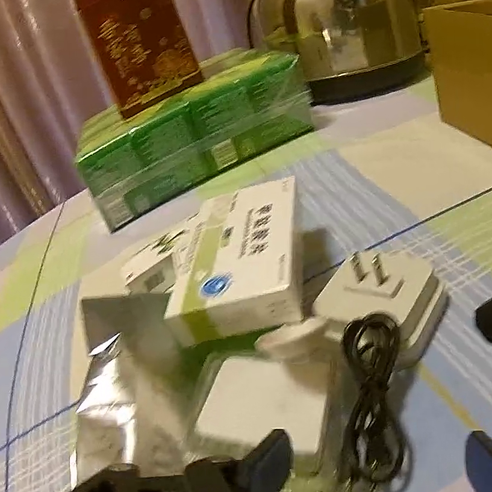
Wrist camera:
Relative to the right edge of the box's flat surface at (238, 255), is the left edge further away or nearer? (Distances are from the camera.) Further away
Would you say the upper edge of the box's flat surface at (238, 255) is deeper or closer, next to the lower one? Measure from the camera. Deeper
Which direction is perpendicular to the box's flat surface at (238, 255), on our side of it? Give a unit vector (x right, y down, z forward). (-0.33, -0.78, -0.53)
